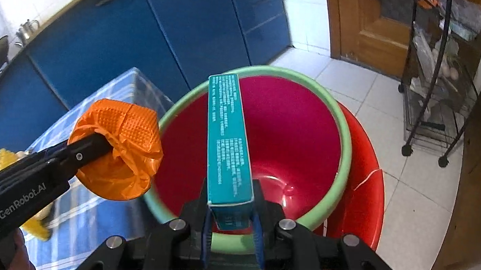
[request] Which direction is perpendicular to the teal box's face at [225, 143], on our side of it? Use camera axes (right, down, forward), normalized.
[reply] [-0.01, -0.60, -0.80]
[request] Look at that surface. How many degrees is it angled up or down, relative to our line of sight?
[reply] 35 degrees up
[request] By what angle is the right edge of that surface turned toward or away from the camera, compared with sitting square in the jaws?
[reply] 3 degrees toward
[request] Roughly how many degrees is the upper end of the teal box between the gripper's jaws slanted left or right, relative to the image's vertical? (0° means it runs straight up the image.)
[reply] 3 degrees left
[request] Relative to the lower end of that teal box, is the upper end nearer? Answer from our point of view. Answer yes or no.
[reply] no
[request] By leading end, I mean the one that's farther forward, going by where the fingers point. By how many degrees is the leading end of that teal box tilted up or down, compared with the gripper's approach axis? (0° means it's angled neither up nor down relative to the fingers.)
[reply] 38 degrees up
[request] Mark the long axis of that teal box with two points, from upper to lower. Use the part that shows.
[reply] [224, 74] and [231, 230]
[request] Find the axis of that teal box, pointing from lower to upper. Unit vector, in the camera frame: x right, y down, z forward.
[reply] [-0.08, -0.81, 0.58]
